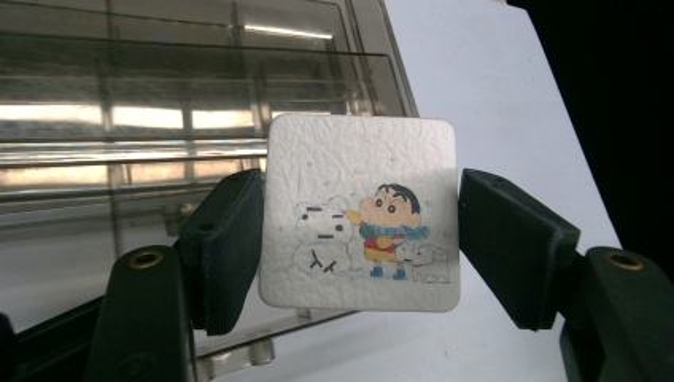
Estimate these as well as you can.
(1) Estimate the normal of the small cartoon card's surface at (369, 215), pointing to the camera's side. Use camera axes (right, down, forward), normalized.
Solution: (-0.01, -0.17, -0.99)
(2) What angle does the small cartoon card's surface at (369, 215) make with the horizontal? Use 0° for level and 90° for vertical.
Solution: 25°
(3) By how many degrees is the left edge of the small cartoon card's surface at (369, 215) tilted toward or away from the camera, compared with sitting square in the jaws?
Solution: 0°
